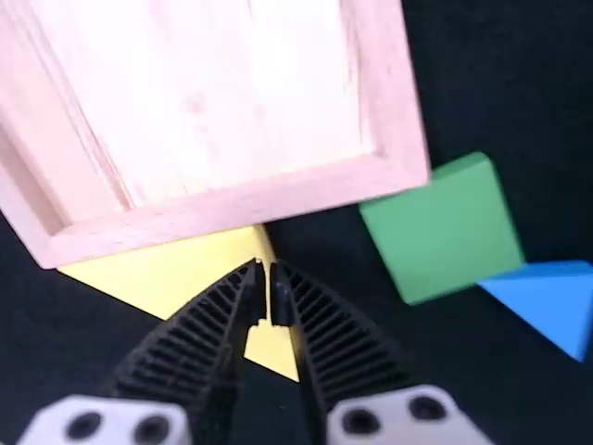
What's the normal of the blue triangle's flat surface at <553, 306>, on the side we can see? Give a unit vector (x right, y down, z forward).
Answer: x=-0.07, y=0.48, z=-0.88
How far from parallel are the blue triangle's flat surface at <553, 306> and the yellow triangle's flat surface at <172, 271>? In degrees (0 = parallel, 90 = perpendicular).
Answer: 3 deg.
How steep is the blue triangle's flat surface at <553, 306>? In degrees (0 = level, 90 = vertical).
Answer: 2 deg.
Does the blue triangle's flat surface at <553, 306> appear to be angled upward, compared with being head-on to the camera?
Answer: No.
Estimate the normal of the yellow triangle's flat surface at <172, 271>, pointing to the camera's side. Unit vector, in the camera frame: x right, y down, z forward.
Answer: x=-0.03, y=0.52, z=-0.86
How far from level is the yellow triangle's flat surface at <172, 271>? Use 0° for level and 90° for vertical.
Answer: 1 deg.
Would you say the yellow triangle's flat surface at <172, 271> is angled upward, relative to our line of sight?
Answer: No.
